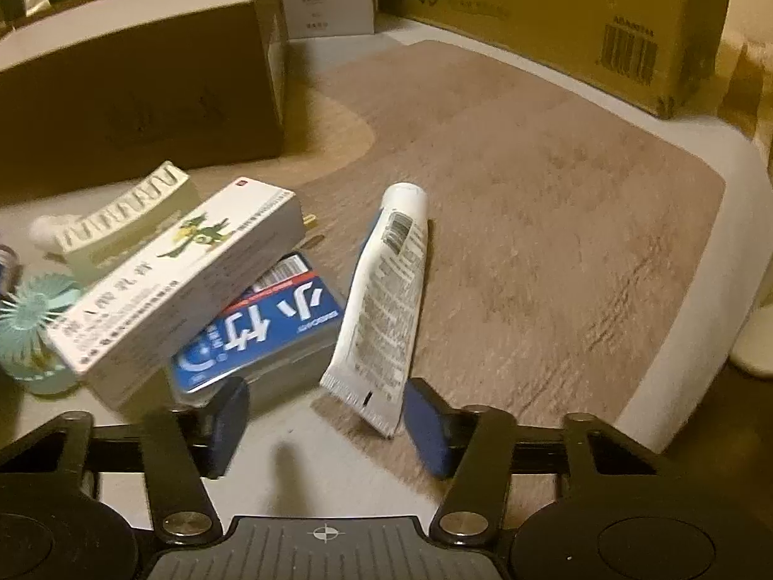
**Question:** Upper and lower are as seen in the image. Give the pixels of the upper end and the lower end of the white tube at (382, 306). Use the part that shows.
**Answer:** (406, 182) and (355, 430)

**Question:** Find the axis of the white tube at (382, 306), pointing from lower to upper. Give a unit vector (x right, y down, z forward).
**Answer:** [0.15, -0.76, 0.63]

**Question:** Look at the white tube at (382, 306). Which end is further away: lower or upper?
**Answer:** the upper end

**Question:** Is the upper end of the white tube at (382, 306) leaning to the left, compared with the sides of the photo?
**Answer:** no

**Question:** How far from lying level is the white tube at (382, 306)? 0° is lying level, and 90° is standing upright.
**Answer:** 0 degrees

